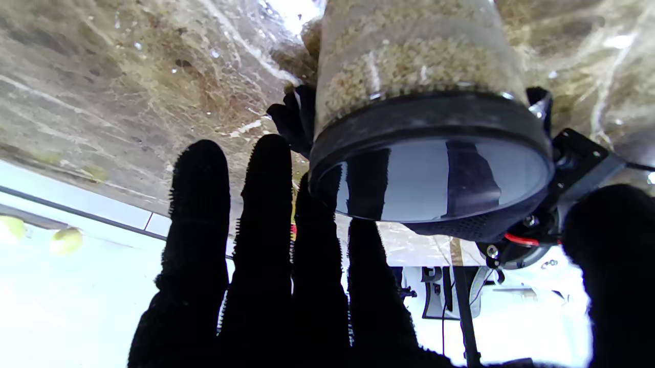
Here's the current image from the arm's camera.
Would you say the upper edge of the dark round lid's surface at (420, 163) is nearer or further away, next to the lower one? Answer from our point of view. nearer
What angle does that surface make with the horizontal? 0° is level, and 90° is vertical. 5°
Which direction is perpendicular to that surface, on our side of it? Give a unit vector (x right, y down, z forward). x=-0.03, y=0.87, z=-0.49
